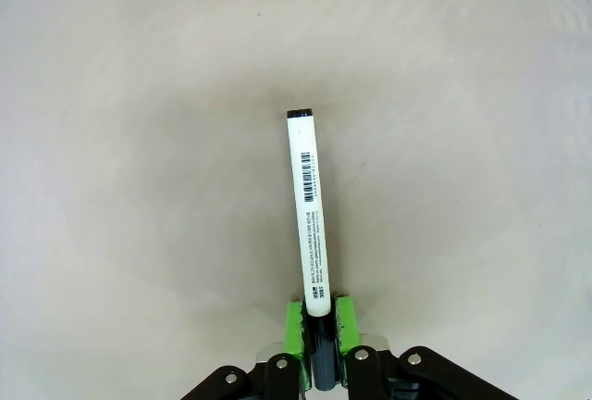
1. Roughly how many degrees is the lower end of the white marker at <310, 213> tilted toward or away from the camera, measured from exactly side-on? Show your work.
Ends: lower <320, 316>; upper <298, 110>
Axis, upper to lower (right, down, forward): [0.11, 0.99, 0.07]
Result: Away from the camera by 7 deg.
